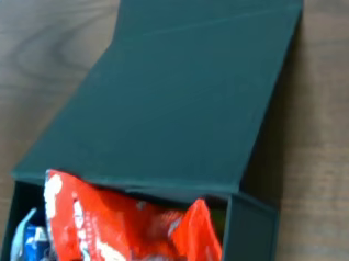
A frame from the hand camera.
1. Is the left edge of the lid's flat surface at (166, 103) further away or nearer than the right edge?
Further away
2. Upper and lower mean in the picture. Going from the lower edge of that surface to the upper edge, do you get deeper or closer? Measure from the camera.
Deeper
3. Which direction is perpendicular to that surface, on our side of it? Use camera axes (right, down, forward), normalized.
x=-0.40, y=-0.72, z=-0.56
